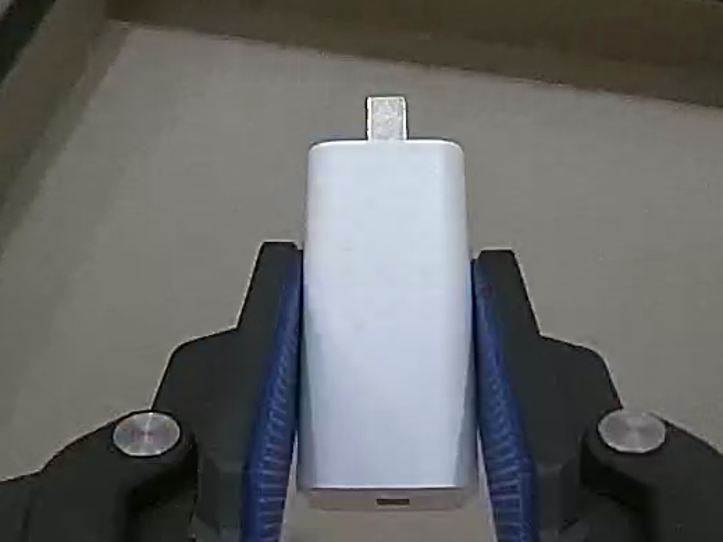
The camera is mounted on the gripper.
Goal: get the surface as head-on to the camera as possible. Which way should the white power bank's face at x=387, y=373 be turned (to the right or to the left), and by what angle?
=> turn it right by 5°
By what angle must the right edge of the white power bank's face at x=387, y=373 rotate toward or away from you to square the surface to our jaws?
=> turn it away from me by 6°
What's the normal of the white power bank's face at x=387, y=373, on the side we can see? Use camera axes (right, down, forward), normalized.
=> (-0.12, -0.21, -0.97)
